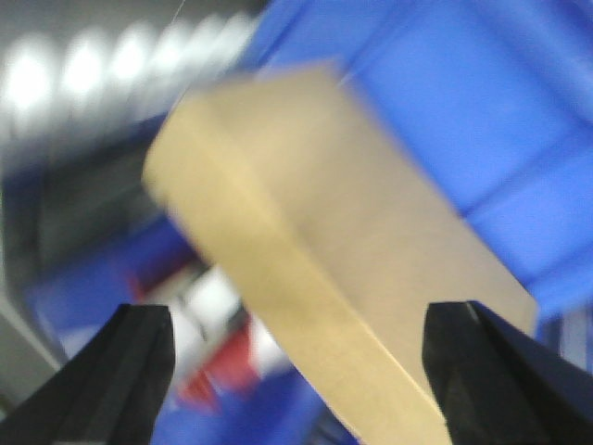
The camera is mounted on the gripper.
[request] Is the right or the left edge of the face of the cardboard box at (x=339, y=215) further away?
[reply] right
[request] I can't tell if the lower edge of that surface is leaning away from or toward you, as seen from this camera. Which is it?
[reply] toward
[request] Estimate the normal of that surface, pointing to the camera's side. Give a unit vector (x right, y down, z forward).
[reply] [0.51, -0.52, -0.68]
